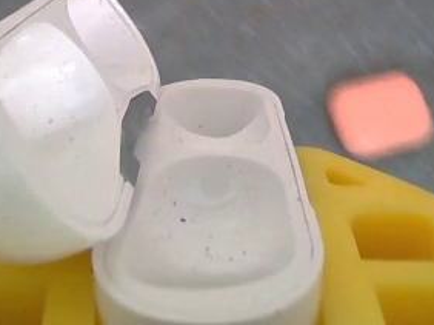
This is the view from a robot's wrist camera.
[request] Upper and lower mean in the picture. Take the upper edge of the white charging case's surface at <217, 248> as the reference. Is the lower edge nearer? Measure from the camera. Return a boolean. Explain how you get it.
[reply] Normal (right, down, forward): (-0.07, -0.73, -0.68)
Result: True
